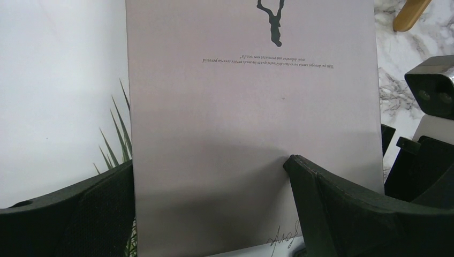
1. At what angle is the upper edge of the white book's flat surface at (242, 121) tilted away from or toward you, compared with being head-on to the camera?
5° away.
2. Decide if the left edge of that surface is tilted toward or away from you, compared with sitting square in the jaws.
Toward.
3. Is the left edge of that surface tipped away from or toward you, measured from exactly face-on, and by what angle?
21° toward.
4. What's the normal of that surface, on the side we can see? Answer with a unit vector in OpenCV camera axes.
[0.29, -0.06, -0.96]
